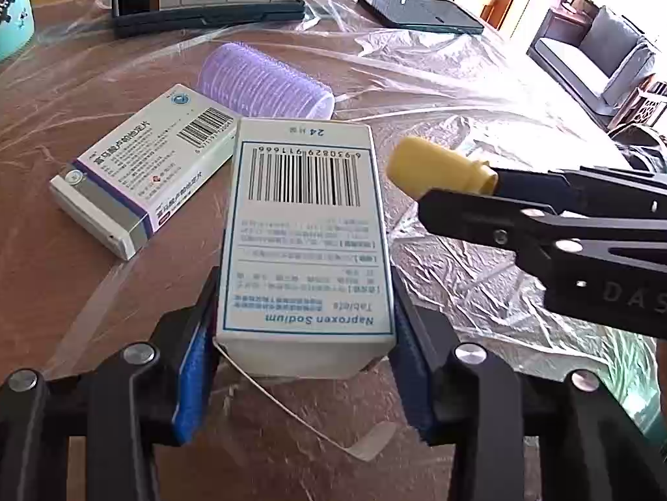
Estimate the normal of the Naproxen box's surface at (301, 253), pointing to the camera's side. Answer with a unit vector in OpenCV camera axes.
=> (0.18, -0.47, -0.87)
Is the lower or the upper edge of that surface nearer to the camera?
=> lower
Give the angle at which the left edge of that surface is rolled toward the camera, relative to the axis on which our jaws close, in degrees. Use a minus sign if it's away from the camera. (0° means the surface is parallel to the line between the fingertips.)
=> 6
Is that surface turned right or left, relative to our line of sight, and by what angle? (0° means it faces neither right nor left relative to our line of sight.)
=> 8° right
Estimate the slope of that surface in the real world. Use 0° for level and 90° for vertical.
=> 5°
